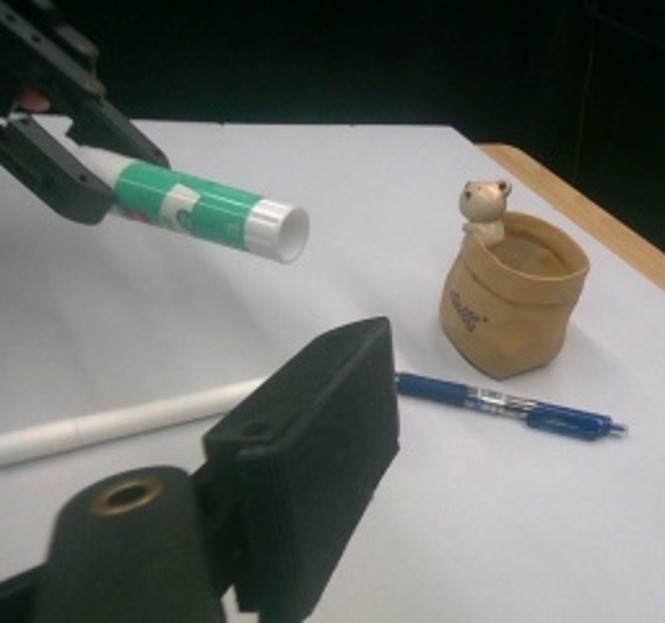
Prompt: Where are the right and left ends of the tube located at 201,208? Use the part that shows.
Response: 305,244 and 74,165

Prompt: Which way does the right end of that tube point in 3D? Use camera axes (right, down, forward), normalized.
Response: x=0.87, y=0.32, z=-0.38

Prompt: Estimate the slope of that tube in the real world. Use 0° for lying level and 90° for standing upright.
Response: 2 deg

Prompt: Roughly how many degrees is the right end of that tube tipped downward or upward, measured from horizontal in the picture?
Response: 19 deg downward

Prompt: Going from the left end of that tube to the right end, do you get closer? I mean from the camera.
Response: yes

